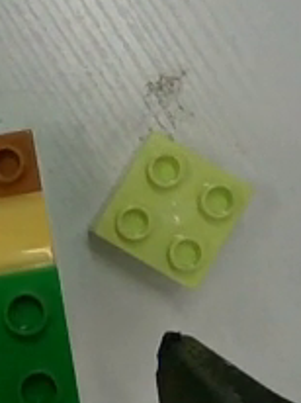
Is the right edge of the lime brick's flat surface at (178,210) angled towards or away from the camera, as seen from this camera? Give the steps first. Normal (right, down, forward): x=0.14, y=-0.01, z=-0.99
Result: Away.
